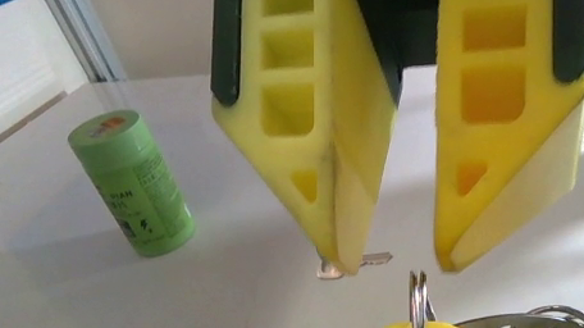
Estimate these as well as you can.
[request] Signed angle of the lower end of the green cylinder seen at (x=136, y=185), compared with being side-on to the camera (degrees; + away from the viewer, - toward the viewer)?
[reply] 27
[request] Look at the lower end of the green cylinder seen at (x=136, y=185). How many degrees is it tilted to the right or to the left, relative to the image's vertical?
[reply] Right by 28°.
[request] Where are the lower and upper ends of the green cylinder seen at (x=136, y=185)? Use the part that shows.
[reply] (x=171, y=250) and (x=98, y=116)
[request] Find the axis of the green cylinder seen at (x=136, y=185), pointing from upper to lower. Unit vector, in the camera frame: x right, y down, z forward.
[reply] [0.26, 0.82, 0.50]
